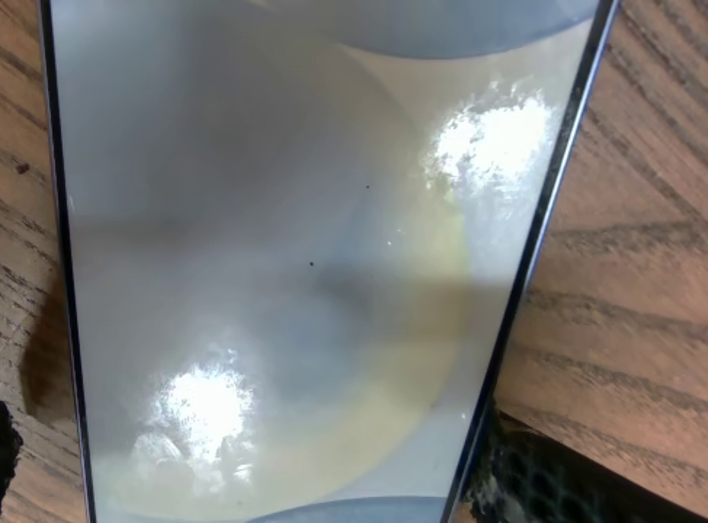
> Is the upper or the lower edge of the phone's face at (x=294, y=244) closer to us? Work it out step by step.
Normal (right, down, forward): (0.14, 0.36, -0.92)
Result: The upper edge.
